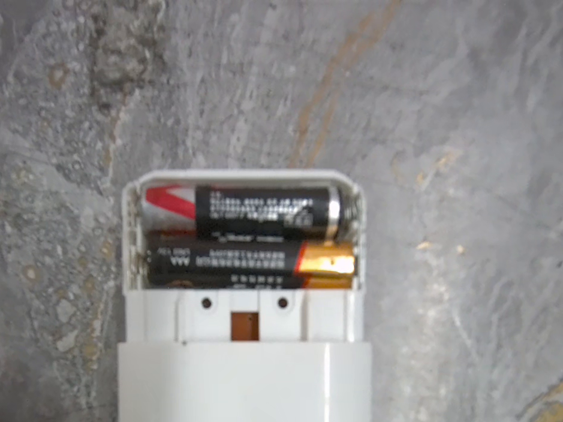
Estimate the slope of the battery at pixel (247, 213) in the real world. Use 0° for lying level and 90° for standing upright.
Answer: 4 degrees
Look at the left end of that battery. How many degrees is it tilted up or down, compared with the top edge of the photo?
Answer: 3 degrees up
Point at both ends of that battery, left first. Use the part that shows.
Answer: (141, 207) and (351, 219)
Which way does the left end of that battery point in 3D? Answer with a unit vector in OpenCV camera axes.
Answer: [-0.99, -0.06, -0.10]
